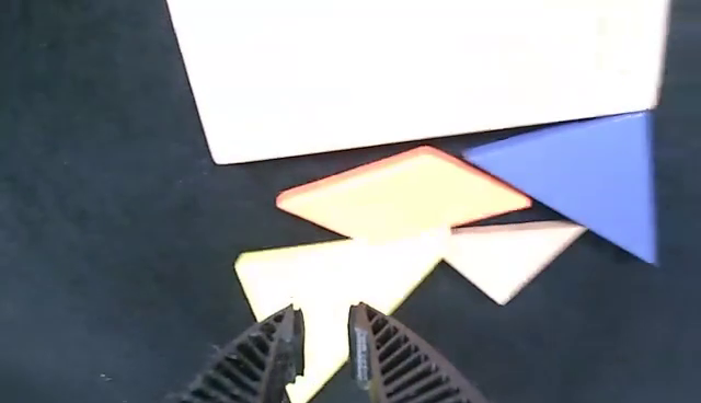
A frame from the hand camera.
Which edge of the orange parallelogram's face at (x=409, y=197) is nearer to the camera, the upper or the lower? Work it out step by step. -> Normal (right, down, forward): (0.00, 0.41, -0.91)
Result: Upper
